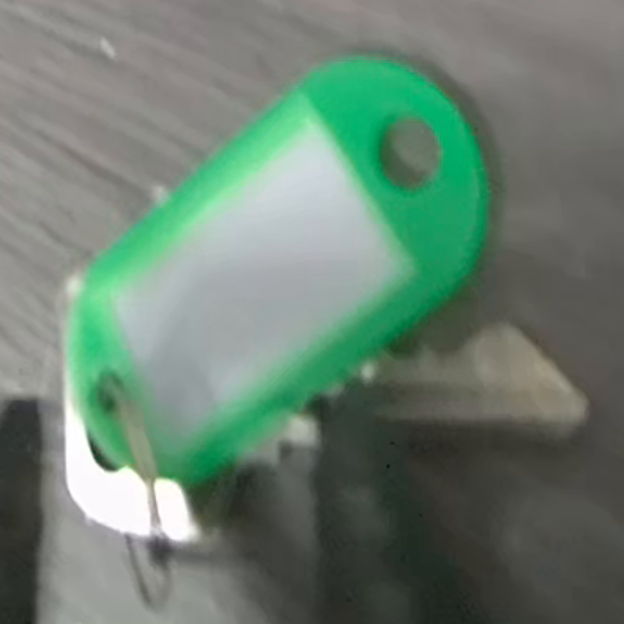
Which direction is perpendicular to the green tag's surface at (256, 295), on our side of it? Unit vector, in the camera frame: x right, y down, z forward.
[-0.39, 0.17, -0.91]

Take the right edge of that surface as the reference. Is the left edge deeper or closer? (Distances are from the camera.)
deeper

